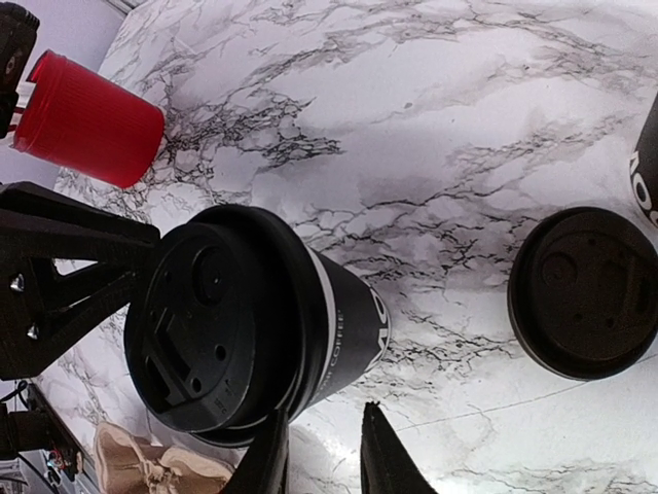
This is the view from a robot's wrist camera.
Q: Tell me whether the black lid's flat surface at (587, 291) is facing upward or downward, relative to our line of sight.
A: Upward
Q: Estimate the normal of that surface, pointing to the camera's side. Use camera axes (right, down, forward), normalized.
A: x=-0.41, y=-0.34, z=-0.85
